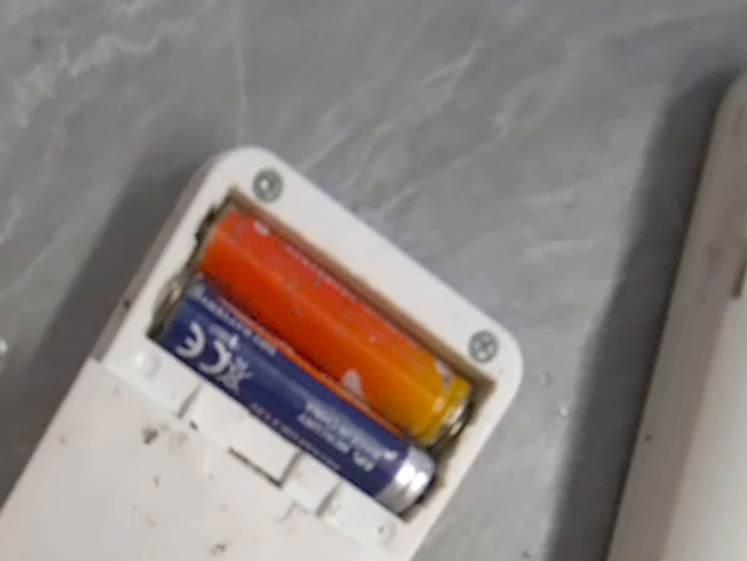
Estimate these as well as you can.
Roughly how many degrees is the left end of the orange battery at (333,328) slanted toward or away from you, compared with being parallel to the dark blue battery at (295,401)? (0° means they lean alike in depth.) 4° away from me.
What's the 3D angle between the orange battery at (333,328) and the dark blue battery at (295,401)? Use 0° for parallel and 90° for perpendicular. 4°.
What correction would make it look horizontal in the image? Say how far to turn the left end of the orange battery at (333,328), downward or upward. Turn it 39° downward.
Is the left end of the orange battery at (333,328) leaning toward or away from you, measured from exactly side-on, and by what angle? 7° toward me.
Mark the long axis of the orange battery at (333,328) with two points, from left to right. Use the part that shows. (211,227) and (456,429)
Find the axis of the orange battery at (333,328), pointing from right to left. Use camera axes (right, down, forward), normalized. x=-0.78, y=-0.61, z=-0.12
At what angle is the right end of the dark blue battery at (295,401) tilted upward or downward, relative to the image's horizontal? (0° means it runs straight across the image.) 36° downward.
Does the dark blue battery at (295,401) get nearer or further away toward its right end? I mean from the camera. Further away.
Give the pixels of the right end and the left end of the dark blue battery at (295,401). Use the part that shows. (422,494) and (170,309)
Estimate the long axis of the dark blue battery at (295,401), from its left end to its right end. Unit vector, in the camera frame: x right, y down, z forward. x=0.79, y=0.58, z=0.19
